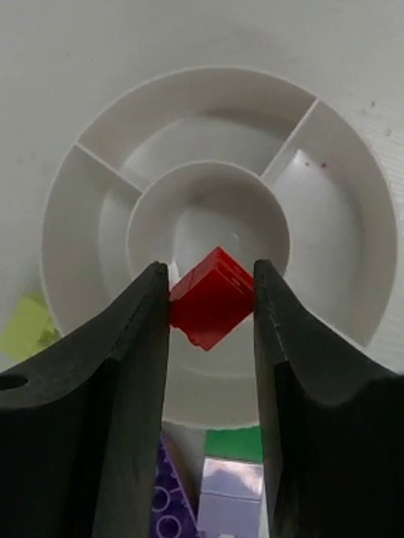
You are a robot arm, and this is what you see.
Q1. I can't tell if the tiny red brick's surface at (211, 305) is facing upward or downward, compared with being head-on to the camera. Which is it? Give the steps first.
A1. Normal (right, down, forward): [-0.07, 0.42, -0.90]
Result: downward

